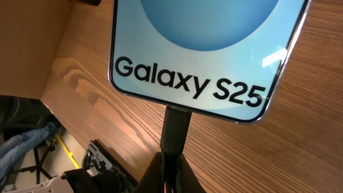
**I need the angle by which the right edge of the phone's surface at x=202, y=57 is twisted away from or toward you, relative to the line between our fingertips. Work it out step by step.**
Normal (right, down, forward): x=-0.20, y=0.24, z=-0.95
Line between the fingertips: x=1.00, y=0.01, z=0.00
Result: Toward me by 12°

